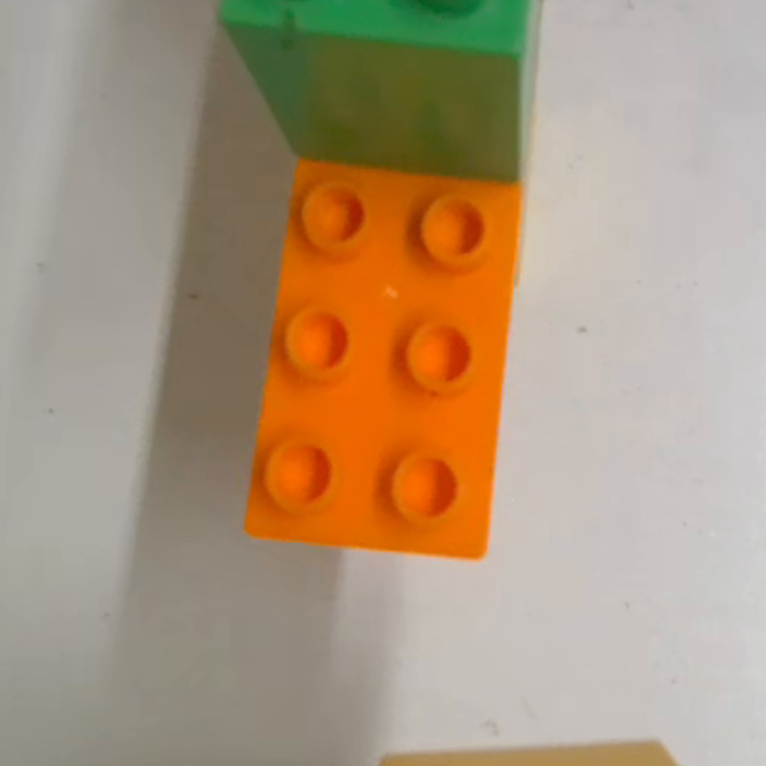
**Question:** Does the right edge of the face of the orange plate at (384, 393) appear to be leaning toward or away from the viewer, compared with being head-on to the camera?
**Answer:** Toward

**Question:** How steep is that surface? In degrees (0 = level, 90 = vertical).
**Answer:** 6°

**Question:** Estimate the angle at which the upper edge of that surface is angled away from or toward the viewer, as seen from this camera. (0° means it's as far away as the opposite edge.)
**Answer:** 4° away

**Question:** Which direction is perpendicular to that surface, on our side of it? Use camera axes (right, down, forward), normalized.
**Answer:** (-0.21, -0.08, -0.97)

